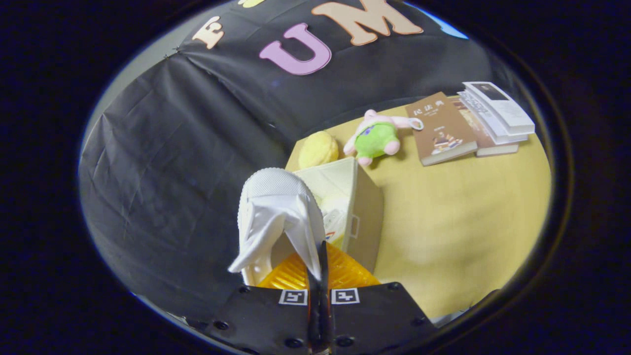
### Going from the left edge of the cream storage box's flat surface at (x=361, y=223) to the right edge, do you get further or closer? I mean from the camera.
further

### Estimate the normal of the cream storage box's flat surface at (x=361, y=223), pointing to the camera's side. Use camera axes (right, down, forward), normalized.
[0.78, -0.17, -0.60]

